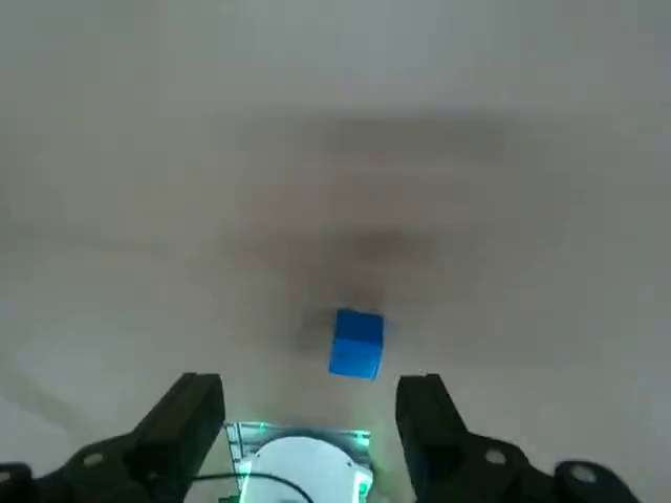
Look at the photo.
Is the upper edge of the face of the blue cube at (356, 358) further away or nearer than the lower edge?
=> nearer
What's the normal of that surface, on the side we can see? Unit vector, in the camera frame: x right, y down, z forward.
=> x=-0.12, y=0.46, z=-0.88
